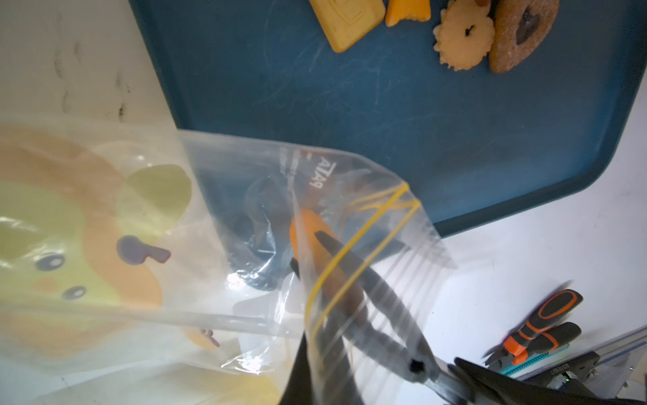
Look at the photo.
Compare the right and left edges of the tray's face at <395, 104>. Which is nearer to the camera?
Left.
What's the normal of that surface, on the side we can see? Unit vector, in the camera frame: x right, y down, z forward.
(0.25, 0.37, -0.90)
